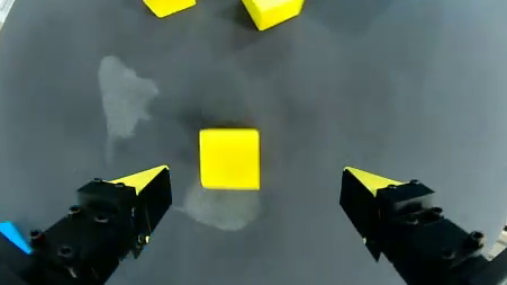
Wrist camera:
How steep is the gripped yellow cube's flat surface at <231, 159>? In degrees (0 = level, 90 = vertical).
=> 1 degree.
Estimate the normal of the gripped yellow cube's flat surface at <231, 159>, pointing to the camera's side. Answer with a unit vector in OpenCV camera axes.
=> x=-0.02, y=0.06, z=-1.00
